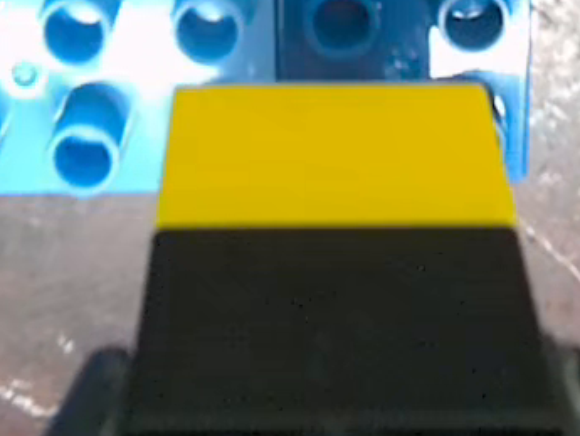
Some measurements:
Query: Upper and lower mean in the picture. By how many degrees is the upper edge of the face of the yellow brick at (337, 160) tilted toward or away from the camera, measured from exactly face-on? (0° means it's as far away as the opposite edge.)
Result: Away from the camera by 49°.
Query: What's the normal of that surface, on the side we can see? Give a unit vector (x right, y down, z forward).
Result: (-0.02, -0.73, -0.68)
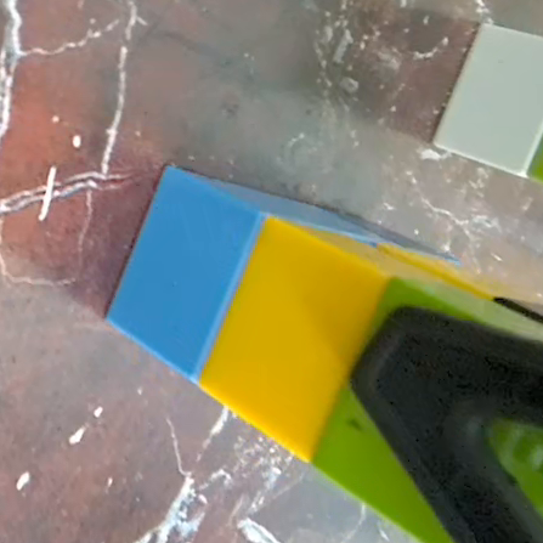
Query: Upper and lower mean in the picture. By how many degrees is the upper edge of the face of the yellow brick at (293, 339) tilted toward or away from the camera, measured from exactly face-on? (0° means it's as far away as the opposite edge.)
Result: Toward the camera by 14°.
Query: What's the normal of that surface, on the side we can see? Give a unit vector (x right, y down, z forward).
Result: (-0.09, 0.18, -0.98)
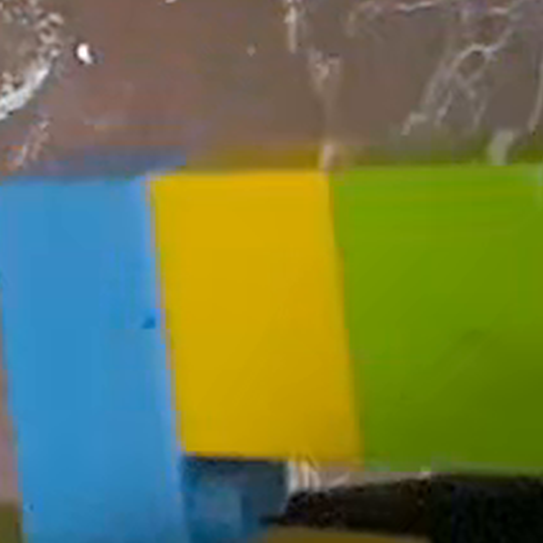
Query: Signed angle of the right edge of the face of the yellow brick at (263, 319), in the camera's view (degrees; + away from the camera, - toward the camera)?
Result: -1
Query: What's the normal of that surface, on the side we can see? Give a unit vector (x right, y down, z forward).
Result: (-0.02, 0.18, -0.98)
